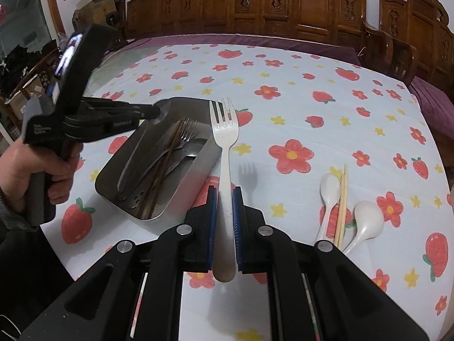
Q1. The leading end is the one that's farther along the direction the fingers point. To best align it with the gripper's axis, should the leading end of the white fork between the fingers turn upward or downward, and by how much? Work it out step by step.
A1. Ends: upper (225,97); lower (224,282)
Axis, lower to upper (right, down, forward): (-0.01, -0.77, 0.64)
Fingers: (-0.02, -0.38, 0.93)
Result: Turn it 28 degrees down.

